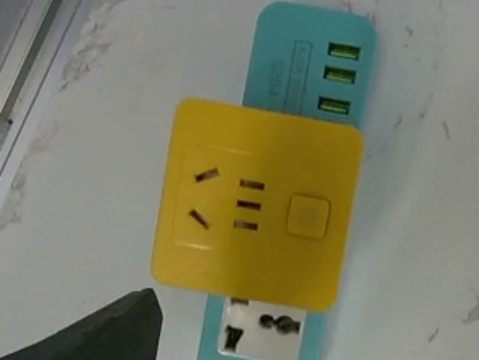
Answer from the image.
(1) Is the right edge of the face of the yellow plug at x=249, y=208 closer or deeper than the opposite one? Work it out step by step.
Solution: Normal (right, down, forward): [-0.16, -0.01, -0.99]
Result: closer
